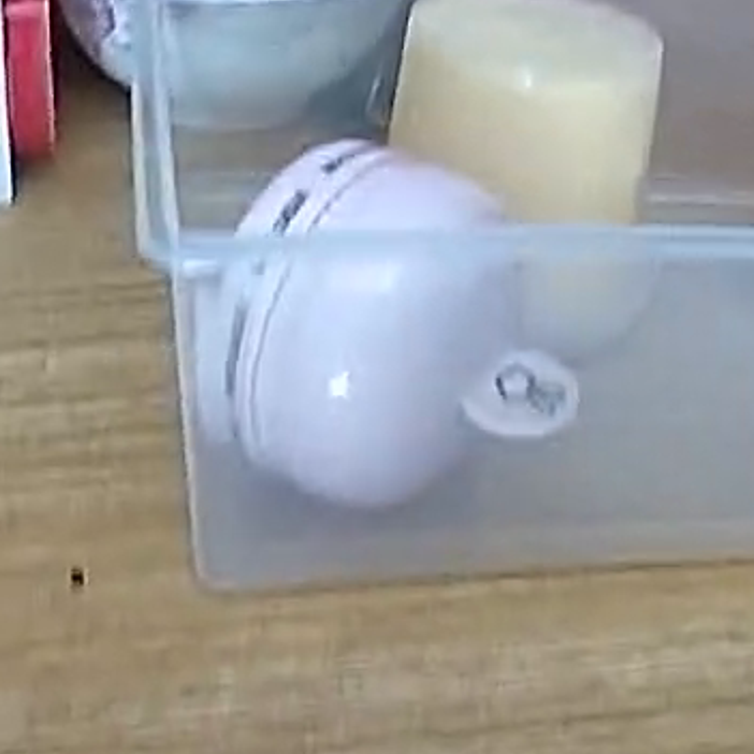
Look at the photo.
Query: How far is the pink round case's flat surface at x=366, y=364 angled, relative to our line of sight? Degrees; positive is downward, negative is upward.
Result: 42
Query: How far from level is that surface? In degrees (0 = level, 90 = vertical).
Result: 85°.
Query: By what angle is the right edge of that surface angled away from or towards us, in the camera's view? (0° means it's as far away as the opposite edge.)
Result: 11° away from us.
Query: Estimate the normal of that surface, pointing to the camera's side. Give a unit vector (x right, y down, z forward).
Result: [0.15, 0.67, -0.73]
